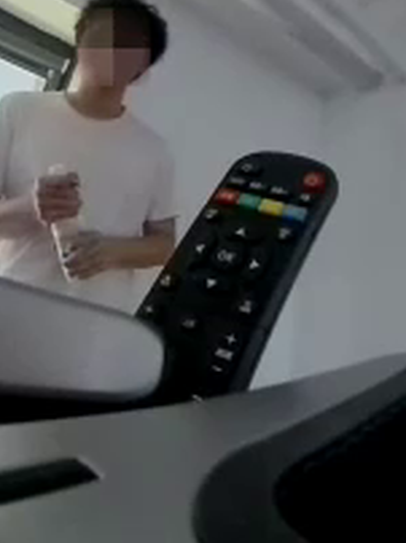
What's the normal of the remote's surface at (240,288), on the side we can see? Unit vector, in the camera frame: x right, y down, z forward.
[-0.30, -0.50, -0.81]
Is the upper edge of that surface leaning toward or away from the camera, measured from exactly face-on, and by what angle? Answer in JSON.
{"direction": "away", "degrees": 28}
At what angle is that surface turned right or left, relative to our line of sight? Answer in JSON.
{"direction": "left", "degrees": 16}
